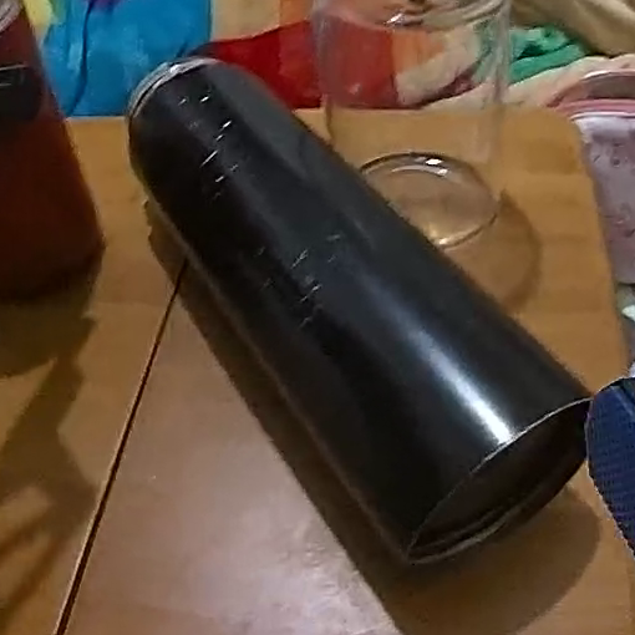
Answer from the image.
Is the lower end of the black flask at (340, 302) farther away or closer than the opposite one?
closer

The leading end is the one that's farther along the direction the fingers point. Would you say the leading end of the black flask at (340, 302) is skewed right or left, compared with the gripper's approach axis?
left

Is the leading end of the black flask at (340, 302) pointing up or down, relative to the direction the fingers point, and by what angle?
up by 20°

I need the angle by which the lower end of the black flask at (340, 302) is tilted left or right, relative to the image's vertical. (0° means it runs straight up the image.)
right by 40°

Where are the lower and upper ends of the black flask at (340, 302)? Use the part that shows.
(523, 522) and (156, 80)

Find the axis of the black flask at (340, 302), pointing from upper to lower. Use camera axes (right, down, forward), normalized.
[0.50, 0.64, -0.59]

